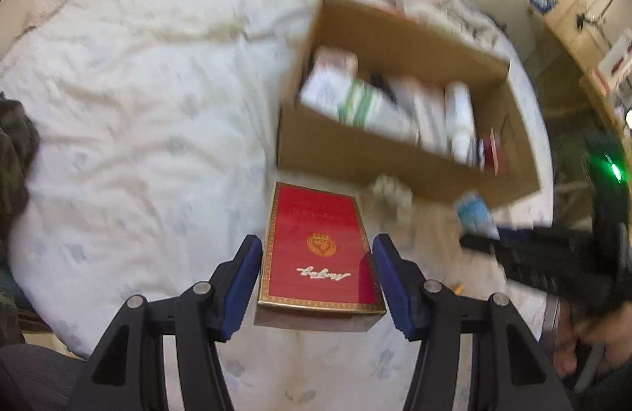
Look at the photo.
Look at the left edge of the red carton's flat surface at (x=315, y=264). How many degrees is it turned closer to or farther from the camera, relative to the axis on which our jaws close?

Closer by 12°.

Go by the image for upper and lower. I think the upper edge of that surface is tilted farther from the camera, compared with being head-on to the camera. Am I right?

Yes.

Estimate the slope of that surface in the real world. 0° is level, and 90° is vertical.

27°.

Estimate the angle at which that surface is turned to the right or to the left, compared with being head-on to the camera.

Right by 15°.

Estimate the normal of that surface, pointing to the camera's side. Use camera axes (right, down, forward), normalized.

[0.21, -0.72, -0.66]

